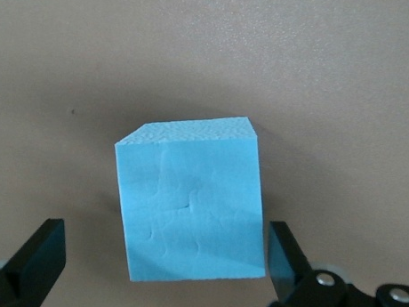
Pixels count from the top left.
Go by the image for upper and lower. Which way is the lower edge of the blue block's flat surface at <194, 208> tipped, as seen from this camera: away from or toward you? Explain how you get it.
Normal (right, down, forward): [-0.04, 0.24, -0.97]
Result: away
